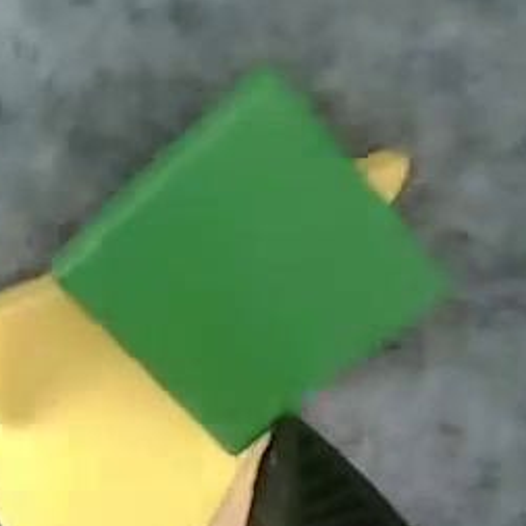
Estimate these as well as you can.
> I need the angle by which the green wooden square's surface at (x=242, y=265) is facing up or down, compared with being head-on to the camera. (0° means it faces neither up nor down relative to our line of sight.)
down by 19°
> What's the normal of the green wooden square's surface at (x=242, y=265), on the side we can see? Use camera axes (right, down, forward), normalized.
x=0.15, y=0.33, z=-0.93
